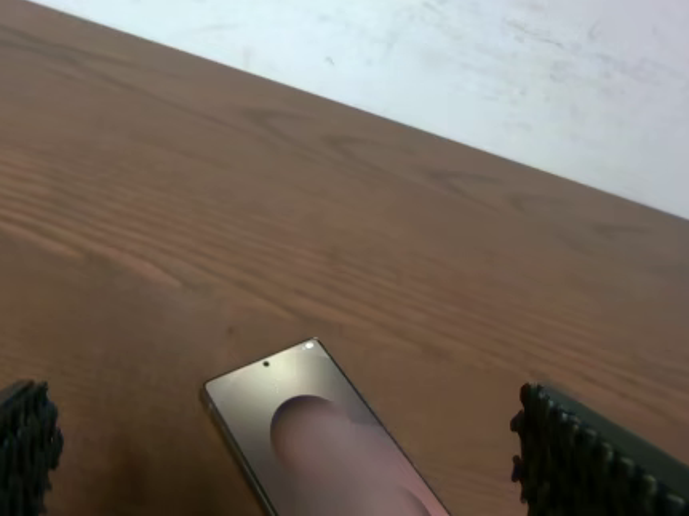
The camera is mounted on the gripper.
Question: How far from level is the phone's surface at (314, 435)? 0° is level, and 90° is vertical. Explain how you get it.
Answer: Normal (right, down, forward): (0.31, -0.68, -0.66)
Up: (0.35, -0.71, -0.61)
Result: 4 deg

